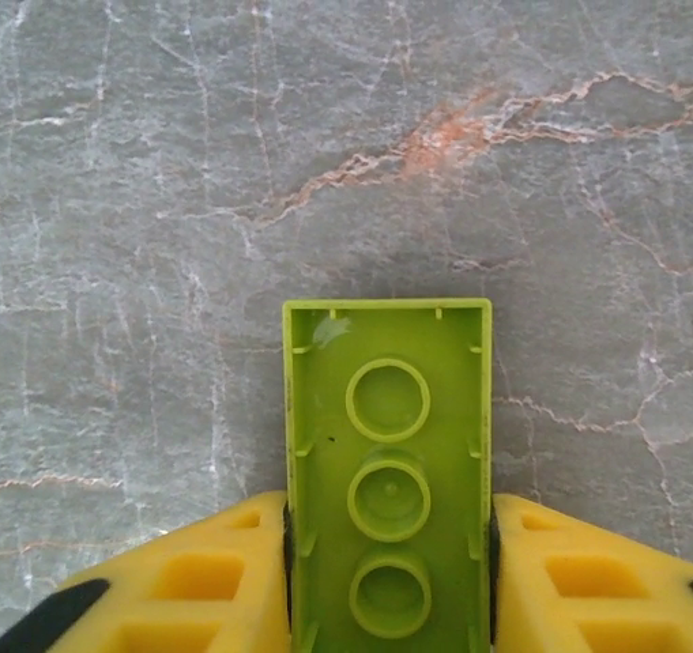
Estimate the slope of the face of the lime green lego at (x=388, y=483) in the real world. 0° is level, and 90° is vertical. 1 deg
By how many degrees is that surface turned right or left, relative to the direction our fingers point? 4 deg left
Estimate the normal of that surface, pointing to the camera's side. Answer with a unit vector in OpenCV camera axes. [-0.16, 0.06, -0.98]
